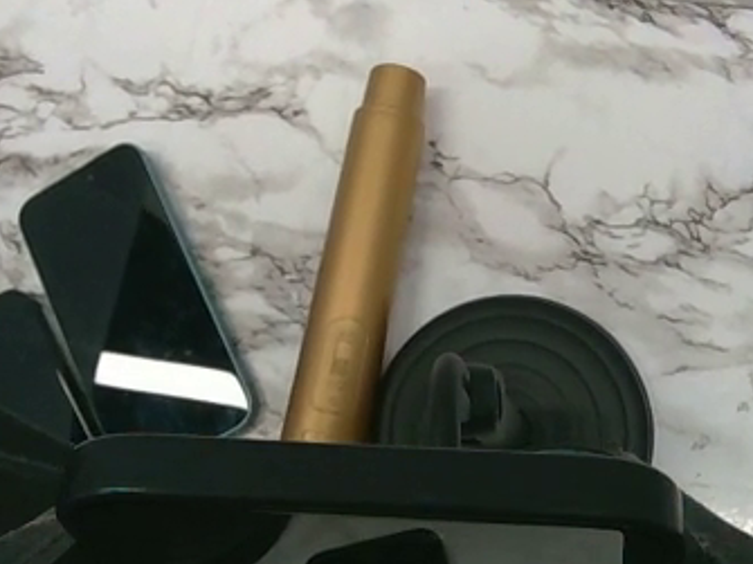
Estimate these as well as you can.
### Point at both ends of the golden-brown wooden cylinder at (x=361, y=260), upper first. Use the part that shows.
(x=403, y=66) and (x=320, y=447)

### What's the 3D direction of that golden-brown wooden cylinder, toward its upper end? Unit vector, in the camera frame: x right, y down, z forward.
(0.20, -0.95, 0.22)

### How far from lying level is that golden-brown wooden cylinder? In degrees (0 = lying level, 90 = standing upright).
3 deg

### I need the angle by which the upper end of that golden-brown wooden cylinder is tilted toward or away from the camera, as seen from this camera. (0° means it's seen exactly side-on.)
14 deg away

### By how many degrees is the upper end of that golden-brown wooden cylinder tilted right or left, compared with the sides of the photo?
12 deg right

